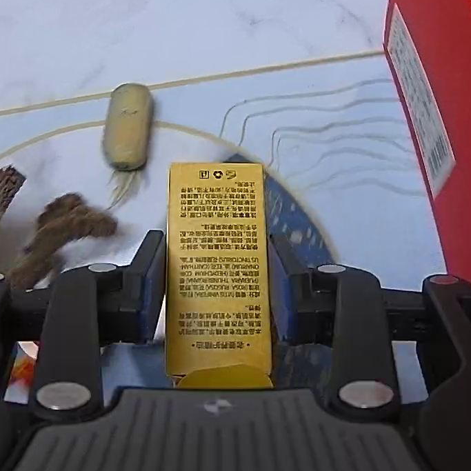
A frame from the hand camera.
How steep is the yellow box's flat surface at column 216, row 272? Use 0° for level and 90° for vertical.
8°.
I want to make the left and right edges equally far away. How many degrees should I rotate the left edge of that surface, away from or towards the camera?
Turn it away from the camera by 1°.
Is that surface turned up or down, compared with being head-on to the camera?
Up.
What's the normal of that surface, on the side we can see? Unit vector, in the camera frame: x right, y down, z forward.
[0.05, -0.36, -0.93]
